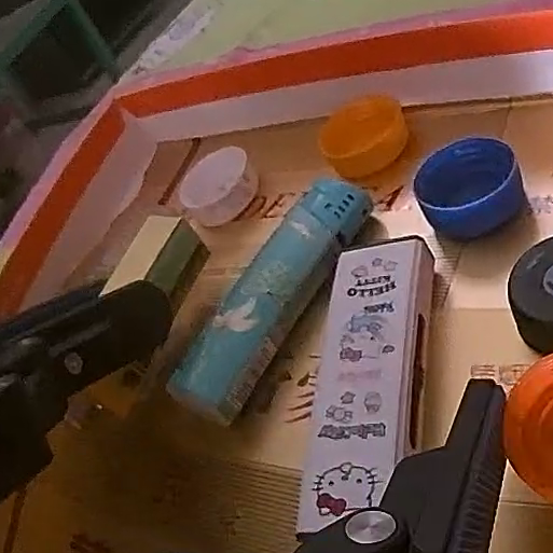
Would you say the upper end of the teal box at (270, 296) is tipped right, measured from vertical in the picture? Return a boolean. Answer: True
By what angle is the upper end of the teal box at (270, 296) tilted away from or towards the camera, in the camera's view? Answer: Away by 21 degrees.
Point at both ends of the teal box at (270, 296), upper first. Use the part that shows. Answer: (355, 182) and (192, 412)
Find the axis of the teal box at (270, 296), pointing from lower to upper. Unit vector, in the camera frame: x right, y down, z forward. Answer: (0.56, -0.74, 0.37)
